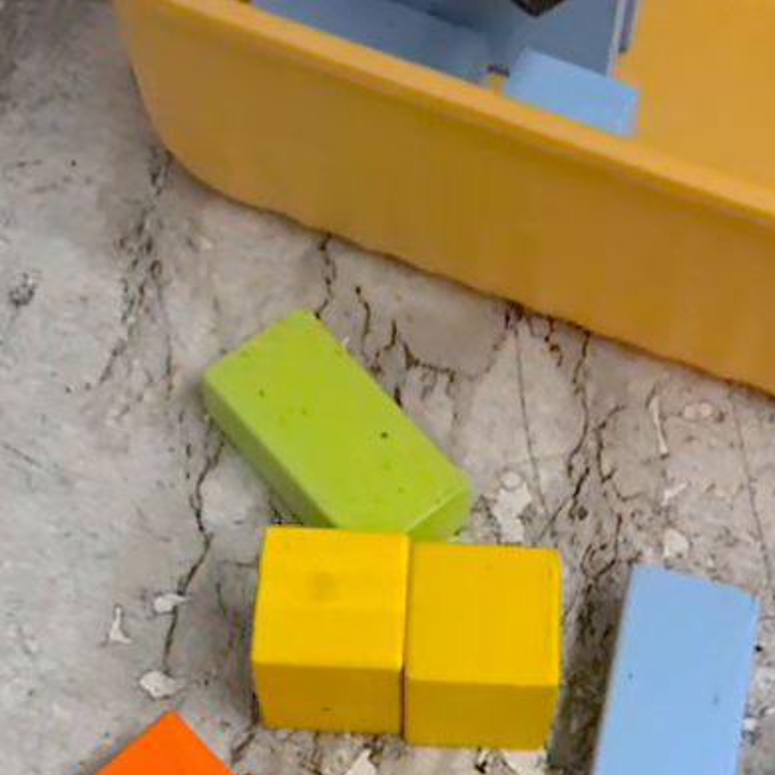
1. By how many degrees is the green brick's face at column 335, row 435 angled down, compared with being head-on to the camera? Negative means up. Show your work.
Normal (right, down, forward): x=0.01, y=-0.62, z=-0.79
Result: -36
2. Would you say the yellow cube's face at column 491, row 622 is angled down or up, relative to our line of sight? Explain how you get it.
Normal (right, down, forward): x=0.02, y=-0.56, z=-0.82
Result: up
